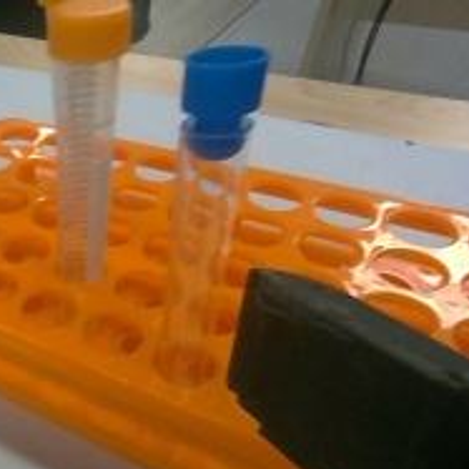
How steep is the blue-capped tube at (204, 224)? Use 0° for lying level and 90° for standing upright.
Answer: 86°
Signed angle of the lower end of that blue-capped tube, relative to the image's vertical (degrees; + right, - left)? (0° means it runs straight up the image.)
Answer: -8
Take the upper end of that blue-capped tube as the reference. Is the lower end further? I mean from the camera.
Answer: yep
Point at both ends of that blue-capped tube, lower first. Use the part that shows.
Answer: (182, 384) and (229, 47)
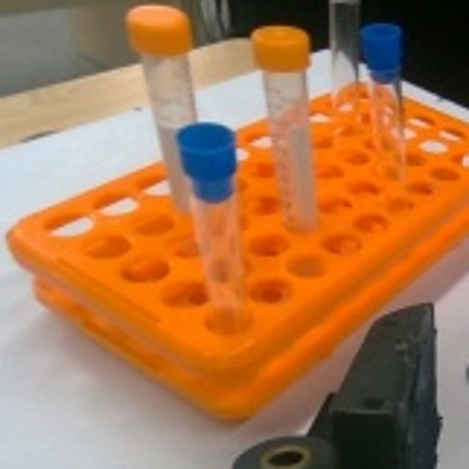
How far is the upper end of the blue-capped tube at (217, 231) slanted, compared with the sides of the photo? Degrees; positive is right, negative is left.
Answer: -8
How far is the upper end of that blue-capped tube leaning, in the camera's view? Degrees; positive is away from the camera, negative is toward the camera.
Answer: -41
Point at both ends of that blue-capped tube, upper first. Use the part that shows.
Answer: (202, 123) and (231, 333)
